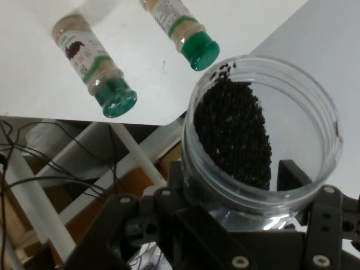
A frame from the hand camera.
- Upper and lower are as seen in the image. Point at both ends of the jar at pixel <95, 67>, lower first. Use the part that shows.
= <126, 112> and <62, 18>
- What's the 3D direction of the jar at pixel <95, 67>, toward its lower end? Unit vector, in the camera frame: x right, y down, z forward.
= (0.56, 0.80, -0.22)
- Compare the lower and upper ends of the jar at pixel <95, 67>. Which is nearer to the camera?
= The lower end.
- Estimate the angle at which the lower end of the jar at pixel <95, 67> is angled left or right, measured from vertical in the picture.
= Right by 34 degrees.
